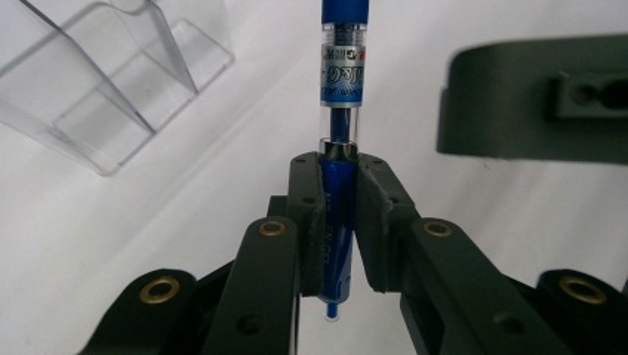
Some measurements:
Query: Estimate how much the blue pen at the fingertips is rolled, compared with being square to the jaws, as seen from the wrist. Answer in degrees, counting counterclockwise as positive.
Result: -1
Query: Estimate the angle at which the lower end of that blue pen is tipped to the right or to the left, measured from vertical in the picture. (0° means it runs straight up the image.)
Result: 1° to the left
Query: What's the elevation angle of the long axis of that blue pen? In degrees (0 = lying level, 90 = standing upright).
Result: 27°
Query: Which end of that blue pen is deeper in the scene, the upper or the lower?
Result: The lower end
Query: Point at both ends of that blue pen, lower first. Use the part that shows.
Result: 335,320 and 344,0
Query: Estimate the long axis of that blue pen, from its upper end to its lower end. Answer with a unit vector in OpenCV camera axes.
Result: x=-0.01, y=0.98, z=0.19
